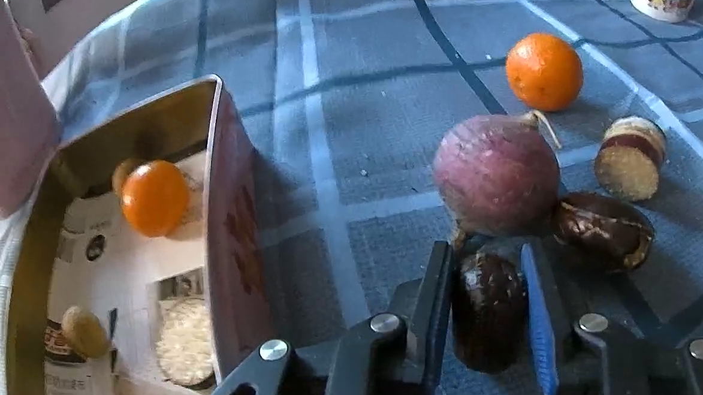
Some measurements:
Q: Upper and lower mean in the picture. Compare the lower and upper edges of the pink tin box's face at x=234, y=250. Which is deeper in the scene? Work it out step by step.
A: Normal (right, down, forward): (0.94, -0.34, -0.04)
Result: The upper edge.
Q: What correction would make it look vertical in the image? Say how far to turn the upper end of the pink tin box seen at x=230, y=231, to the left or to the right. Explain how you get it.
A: Ends: upper x=236, y=78; lower x=253, y=381
Result: Turn it 3° to the right.
